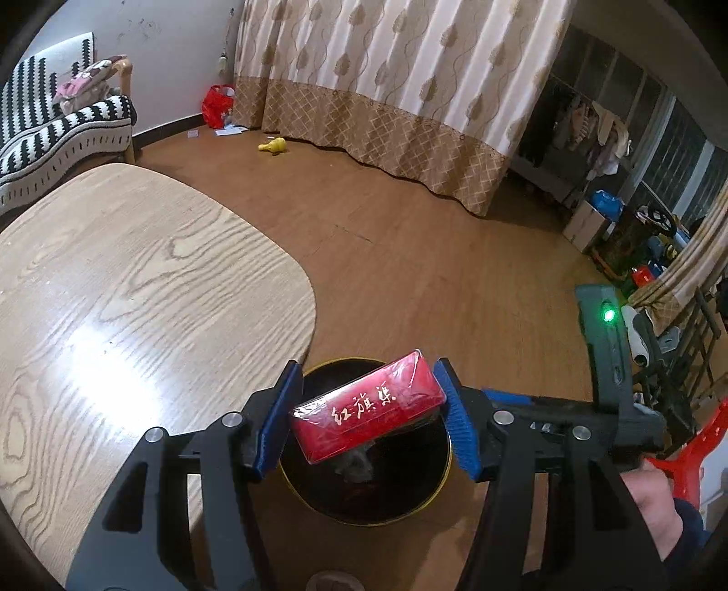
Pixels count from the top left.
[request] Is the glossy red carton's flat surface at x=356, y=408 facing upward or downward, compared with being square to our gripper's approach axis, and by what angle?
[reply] up by 44°
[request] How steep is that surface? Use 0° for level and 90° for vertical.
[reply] 19°
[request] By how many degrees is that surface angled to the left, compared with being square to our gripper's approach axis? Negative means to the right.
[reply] 0
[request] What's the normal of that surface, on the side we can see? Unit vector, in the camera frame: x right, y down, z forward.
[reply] (0.01, -0.48, -0.88)
